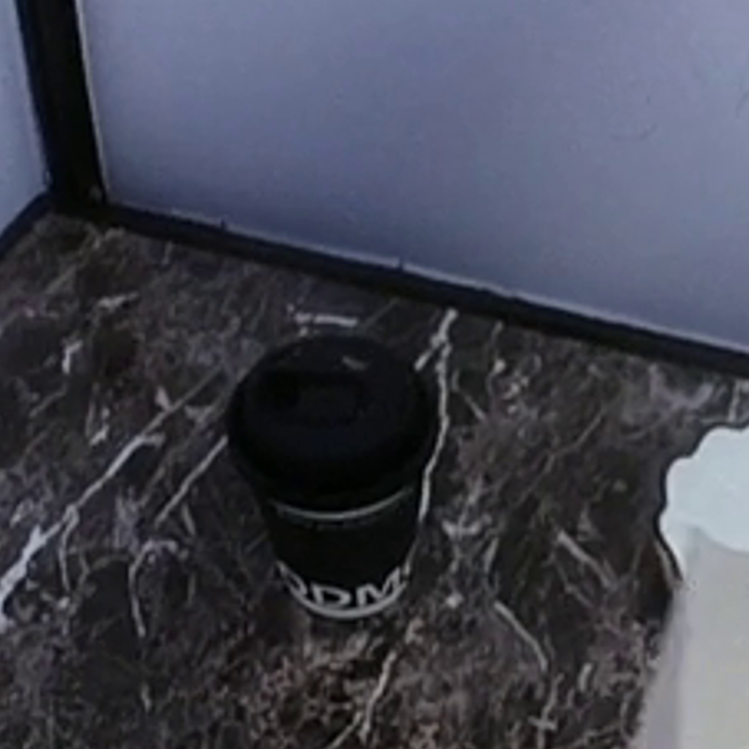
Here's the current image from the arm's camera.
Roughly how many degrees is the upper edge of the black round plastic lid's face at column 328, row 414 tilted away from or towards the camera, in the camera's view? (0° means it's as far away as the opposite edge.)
away from the camera by 37°

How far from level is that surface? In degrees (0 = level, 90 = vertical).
6°

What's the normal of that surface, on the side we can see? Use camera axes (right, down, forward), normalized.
(0.02, -0.64, -0.77)

